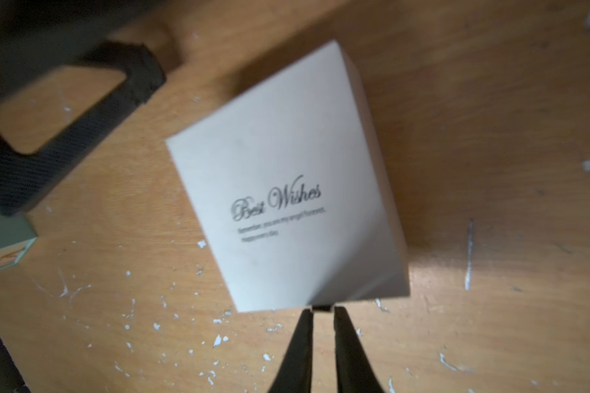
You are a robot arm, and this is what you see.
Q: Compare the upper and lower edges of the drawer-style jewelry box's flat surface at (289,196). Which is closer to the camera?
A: Upper
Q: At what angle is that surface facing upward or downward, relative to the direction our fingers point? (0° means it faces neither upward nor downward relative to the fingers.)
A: 13° up
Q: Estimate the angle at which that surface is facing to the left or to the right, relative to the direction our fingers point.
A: 17° left
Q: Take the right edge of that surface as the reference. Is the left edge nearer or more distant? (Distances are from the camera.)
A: More distant
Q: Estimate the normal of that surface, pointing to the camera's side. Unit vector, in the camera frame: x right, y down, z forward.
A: (-0.38, 0.23, -0.90)
